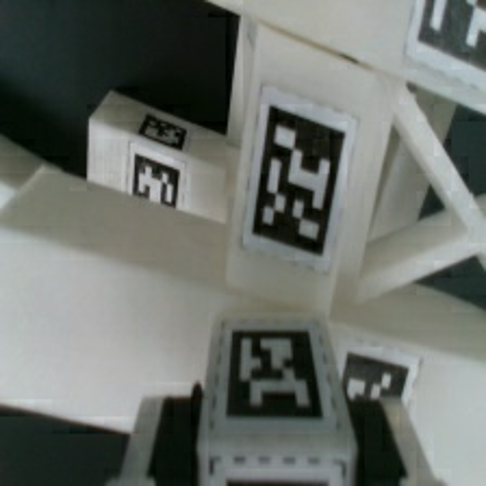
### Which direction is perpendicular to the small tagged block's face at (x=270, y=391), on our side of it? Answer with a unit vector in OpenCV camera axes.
(0.01, -0.90, -0.44)

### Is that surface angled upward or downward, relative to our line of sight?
up

